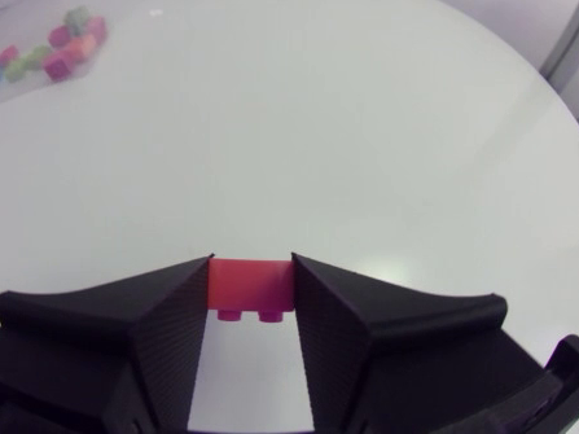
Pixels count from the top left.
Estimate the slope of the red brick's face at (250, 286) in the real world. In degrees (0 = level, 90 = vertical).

11°

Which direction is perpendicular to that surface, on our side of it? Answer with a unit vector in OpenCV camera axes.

x=0.11, y=-0.22, z=-0.97

